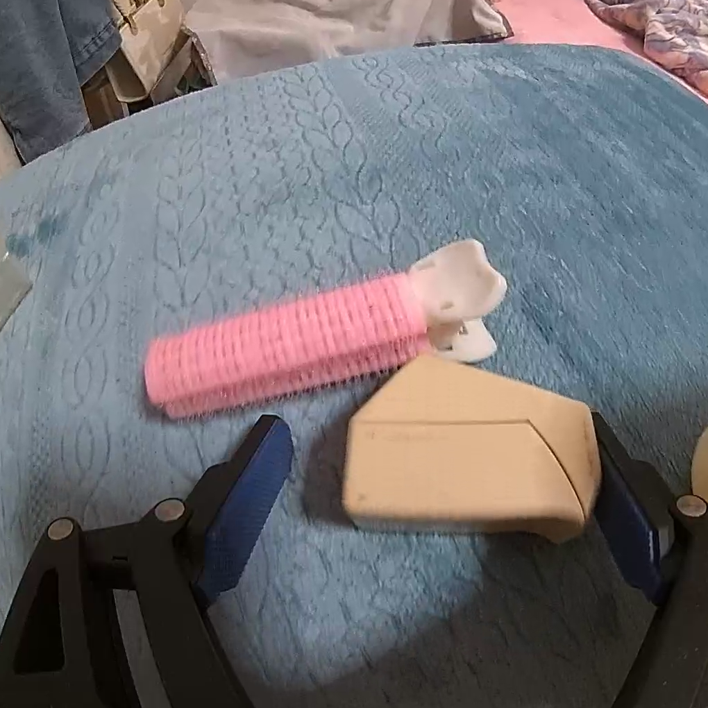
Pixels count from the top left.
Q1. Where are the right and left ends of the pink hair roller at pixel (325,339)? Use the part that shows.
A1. (508,290) and (145,387)

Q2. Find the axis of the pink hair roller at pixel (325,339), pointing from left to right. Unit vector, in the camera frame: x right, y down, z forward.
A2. (0.96, -0.26, 0.01)

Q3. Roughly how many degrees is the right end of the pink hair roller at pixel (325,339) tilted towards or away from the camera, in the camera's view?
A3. 3° towards

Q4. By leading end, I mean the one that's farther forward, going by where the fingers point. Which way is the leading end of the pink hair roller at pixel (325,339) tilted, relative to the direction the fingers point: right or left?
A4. right

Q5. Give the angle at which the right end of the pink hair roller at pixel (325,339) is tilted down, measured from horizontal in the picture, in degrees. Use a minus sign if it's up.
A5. -15

